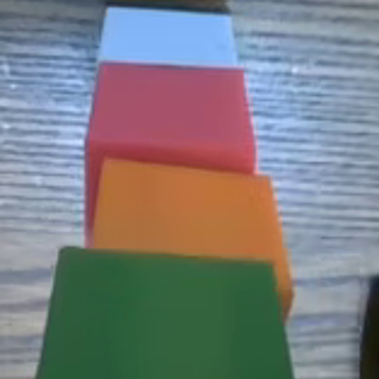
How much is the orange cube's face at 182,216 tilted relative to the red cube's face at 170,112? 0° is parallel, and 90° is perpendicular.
1°

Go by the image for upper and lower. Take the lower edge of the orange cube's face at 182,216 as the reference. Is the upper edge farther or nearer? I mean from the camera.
farther

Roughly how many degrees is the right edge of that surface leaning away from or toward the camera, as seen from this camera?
away by 4°

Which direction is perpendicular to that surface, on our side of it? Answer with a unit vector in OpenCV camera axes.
[0.05, -0.79, -0.61]

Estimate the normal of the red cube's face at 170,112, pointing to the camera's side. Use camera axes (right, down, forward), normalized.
[0.06, -0.80, -0.60]

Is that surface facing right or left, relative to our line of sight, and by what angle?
right by 5°

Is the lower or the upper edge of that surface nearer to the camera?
lower

